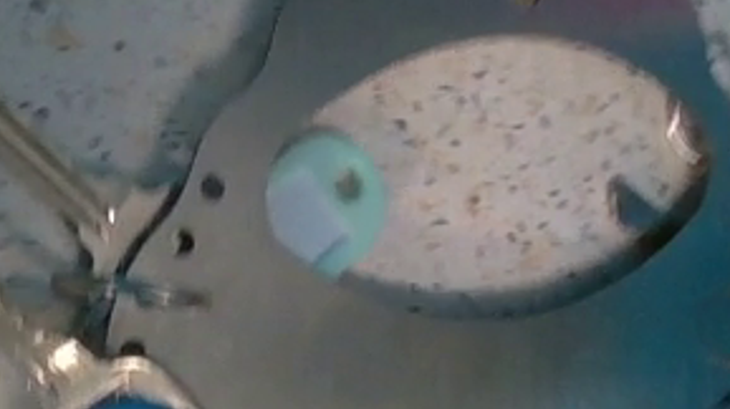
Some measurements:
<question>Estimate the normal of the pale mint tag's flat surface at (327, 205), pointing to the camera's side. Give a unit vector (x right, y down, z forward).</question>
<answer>x=0.63, y=0.04, z=-0.78</answer>
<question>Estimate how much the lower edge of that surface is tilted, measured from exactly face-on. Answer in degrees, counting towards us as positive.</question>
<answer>-3</answer>
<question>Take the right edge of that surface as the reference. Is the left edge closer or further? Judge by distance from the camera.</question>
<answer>Closer</answer>
